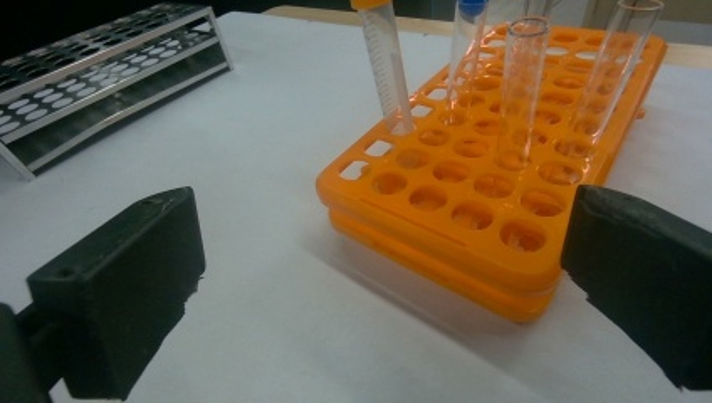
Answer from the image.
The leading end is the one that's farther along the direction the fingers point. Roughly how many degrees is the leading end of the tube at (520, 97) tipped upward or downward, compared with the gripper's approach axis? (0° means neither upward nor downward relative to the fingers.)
60° downward
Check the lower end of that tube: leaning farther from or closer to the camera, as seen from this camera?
Farther from the camera
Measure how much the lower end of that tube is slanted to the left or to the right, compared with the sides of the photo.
8° to the left
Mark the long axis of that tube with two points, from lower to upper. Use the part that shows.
(510, 170) and (531, 17)
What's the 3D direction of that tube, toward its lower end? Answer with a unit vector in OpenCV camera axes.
(0.21, 0.65, 0.73)
